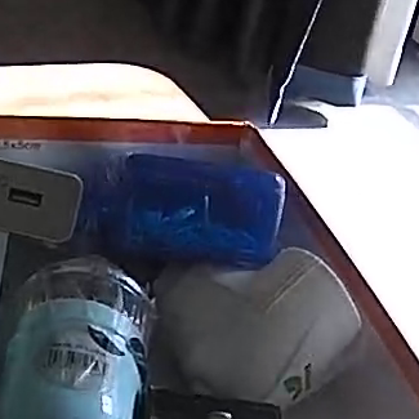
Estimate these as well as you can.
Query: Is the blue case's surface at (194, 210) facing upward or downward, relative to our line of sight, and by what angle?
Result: Up by 2°
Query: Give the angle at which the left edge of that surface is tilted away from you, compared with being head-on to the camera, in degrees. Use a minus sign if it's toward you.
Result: -4
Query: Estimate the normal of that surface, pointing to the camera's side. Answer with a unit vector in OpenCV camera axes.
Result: (0.09, -0.04, -1.00)
